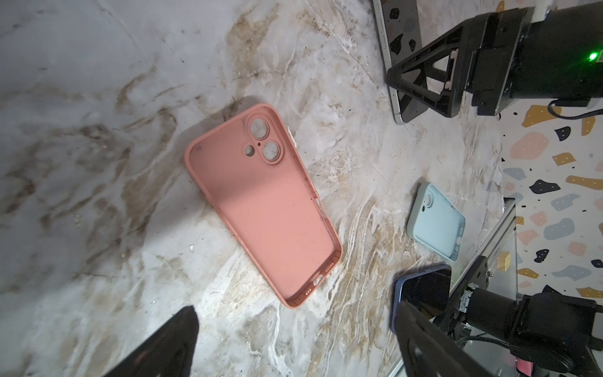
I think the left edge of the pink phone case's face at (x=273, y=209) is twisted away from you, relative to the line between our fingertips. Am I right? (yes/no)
no
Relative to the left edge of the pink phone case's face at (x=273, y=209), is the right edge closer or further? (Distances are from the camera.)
further
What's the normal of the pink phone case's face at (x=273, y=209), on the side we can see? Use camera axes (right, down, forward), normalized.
(0.54, 0.04, -0.84)
